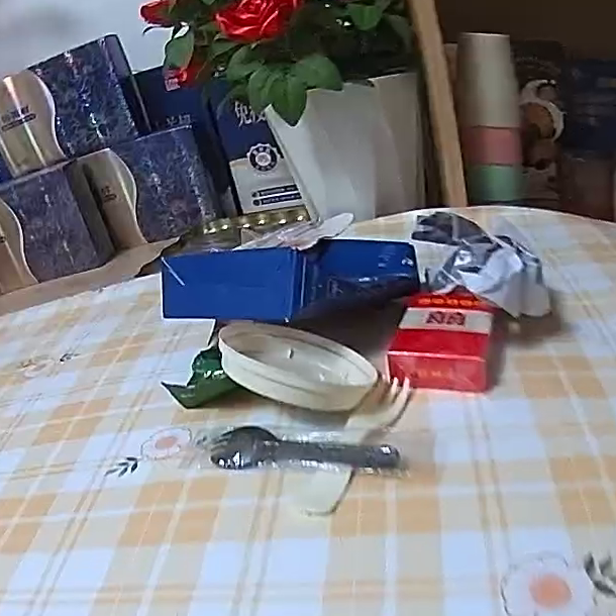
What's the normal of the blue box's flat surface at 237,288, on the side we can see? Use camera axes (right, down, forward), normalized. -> x=-0.59, y=-0.07, z=-0.80
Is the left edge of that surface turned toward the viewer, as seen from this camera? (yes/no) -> No.
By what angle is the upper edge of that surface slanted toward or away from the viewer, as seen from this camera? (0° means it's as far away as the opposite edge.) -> 7 degrees away from the viewer.
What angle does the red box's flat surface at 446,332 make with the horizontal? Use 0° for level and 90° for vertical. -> 1 degree.
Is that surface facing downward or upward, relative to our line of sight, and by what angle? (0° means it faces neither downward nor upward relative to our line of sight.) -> 62 degrees upward.
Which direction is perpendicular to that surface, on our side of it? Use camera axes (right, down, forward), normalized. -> x=-0.18, y=-0.90, z=-0.40
